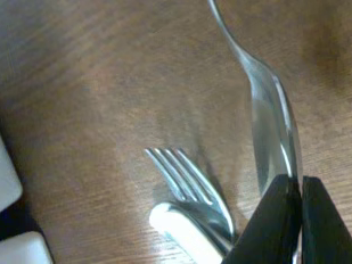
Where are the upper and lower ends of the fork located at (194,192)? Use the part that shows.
(156,141) and (234,245)

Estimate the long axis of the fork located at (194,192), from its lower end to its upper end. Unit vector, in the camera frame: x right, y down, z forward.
(-0.58, -0.77, 0.26)

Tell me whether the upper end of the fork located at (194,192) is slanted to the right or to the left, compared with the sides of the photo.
left

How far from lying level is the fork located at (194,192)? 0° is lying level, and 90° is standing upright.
3 degrees

